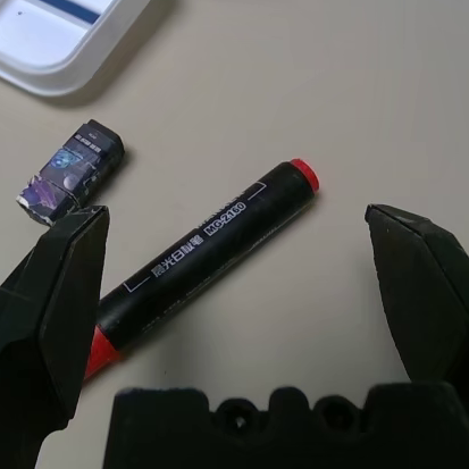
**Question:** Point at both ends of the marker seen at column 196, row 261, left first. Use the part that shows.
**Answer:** column 72, row 360 and column 311, row 169

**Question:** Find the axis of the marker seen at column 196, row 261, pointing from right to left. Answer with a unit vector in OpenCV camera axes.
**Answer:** (-0.76, 0.61, -0.25)

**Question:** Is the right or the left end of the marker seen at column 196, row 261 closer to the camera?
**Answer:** The left end

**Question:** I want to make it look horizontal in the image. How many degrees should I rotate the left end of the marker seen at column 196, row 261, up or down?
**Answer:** Turn it up by 39 degrees

